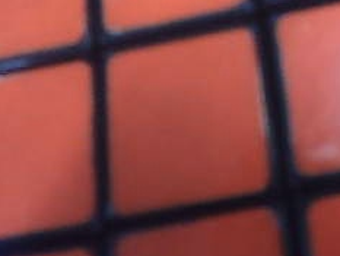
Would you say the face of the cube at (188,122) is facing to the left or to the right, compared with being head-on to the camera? left
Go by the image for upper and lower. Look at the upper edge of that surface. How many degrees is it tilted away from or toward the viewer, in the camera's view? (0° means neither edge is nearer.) away by 4 deg
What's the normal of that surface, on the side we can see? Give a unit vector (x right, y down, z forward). (-0.24, -0.05, -0.97)
